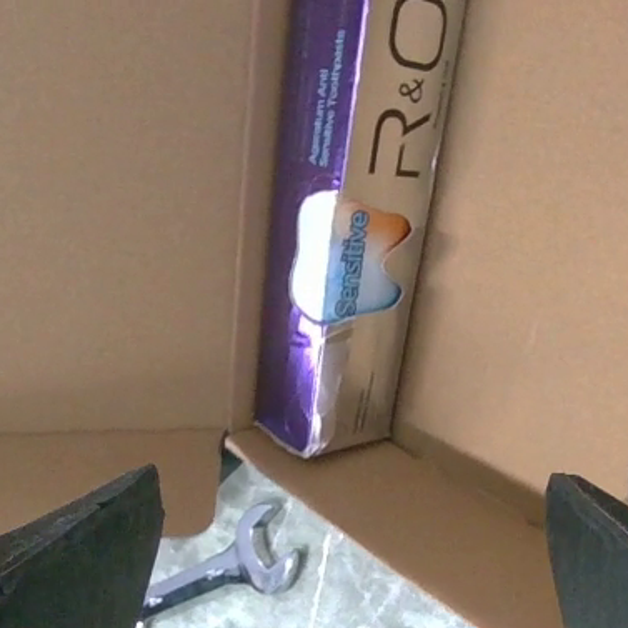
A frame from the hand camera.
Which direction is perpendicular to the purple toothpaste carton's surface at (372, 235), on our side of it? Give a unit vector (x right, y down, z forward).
[0.50, 0.26, -0.83]
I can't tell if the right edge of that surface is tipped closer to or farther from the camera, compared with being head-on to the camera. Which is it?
Farther from the camera
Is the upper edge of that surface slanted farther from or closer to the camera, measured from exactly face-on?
Closer to the camera
